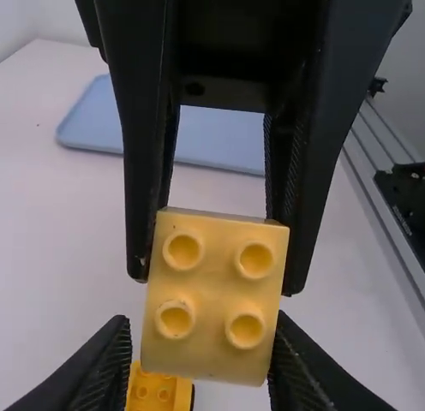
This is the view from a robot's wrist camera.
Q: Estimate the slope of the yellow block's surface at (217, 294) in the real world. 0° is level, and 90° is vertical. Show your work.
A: Normal (right, down, forward): (0.01, 0.06, -1.00)
Up: (0.18, -0.74, -0.65)
Result: 52°.
